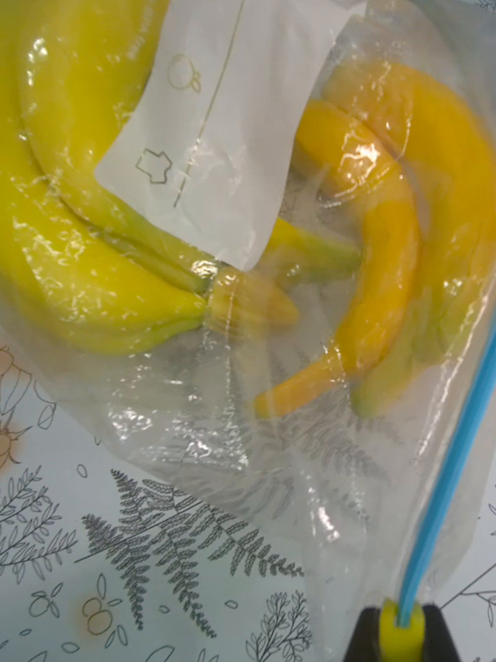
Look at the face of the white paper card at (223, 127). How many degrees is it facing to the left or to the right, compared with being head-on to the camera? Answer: 2 degrees left
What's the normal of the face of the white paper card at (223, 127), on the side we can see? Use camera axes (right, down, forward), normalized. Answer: (-0.01, 0.11, -0.99)
